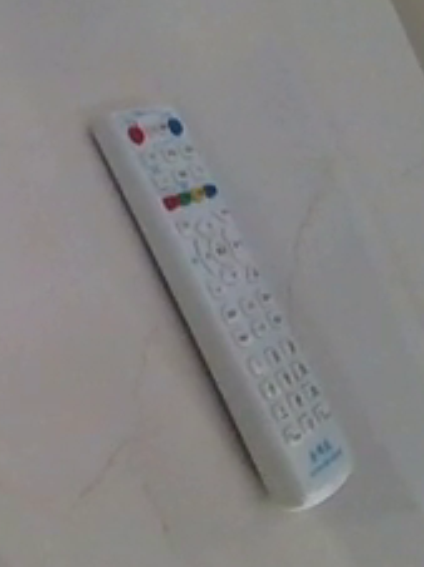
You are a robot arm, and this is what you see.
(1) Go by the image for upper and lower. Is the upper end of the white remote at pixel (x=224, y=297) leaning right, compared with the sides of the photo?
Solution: No.
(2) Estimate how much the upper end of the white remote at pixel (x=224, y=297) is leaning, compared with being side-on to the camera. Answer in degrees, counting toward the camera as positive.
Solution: 0
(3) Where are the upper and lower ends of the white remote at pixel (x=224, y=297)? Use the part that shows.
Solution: (x=124, y=104) and (x=327, y=498)
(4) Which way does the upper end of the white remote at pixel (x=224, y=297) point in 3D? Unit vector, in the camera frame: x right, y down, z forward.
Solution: [-0.45, -0.89, 0.02]
